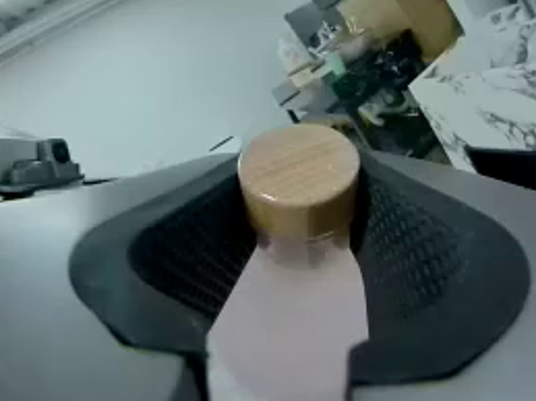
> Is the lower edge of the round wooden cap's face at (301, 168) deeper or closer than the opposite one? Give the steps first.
Normal (right, down, forward): x=-0.12, y=-0.41, z=-0.90
Result: Closer
